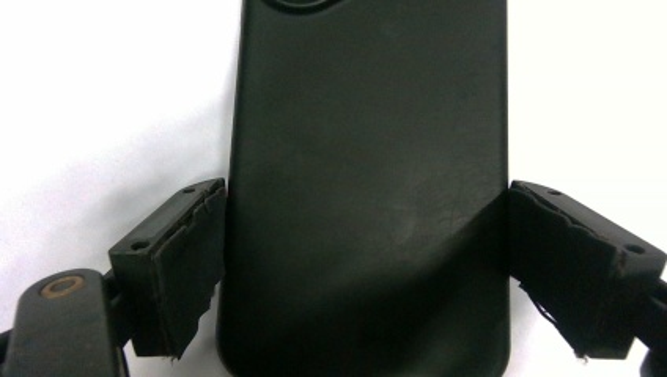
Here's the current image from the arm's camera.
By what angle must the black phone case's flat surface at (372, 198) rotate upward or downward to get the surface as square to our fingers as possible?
Turn it 22° down
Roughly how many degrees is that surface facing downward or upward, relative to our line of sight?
3° up
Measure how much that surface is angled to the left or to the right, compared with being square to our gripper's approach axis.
2° left
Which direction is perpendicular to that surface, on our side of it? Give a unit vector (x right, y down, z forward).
[-0.03, -0.08, -1.00]
